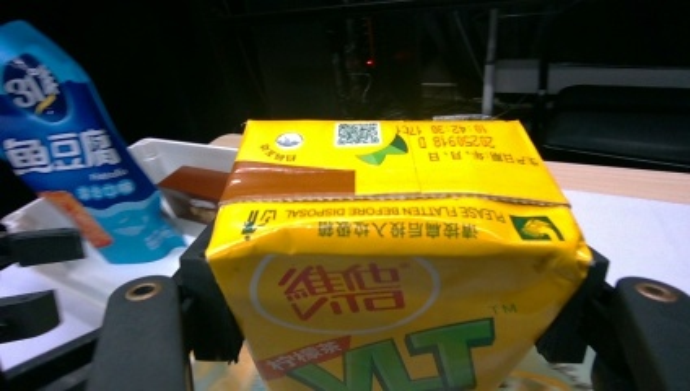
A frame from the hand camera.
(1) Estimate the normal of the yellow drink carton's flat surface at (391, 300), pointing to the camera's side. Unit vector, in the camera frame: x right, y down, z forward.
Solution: x=-0.02, y=0.61, z=-0.79
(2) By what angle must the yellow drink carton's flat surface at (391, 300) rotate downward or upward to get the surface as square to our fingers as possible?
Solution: turn it upward by 20 deg
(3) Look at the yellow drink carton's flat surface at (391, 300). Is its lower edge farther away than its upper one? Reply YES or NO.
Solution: YES
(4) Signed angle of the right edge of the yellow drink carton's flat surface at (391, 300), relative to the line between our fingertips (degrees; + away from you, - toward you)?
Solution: -1
